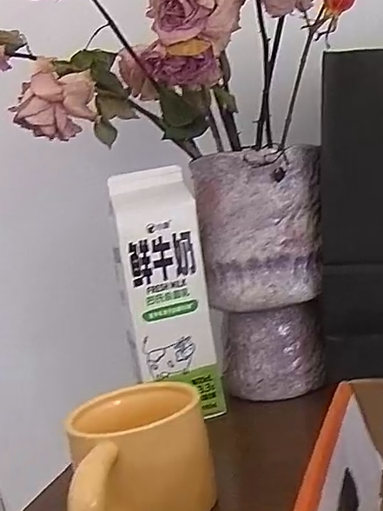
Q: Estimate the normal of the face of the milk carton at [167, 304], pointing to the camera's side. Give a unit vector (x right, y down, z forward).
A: x=0.23, y=0.05, z=-0.97
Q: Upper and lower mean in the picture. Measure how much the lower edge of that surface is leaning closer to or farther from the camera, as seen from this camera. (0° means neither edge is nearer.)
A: 7 deg farther from the camera
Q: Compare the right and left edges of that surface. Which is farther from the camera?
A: The right edge
